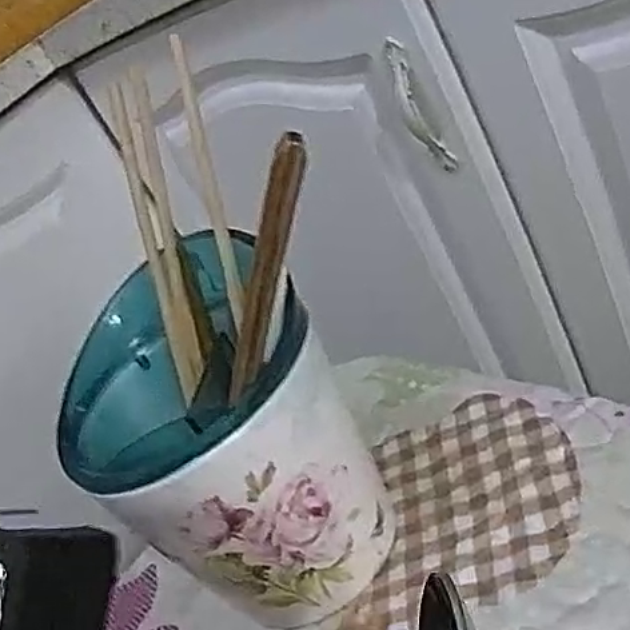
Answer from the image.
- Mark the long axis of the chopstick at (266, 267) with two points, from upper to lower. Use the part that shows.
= (294, 132) and (242, 403)
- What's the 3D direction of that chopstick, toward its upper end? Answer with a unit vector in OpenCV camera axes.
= (0.19, -0.82, -0.54)
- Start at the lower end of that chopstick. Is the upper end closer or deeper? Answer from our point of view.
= Closer.
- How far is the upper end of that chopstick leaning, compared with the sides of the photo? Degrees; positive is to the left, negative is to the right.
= -11
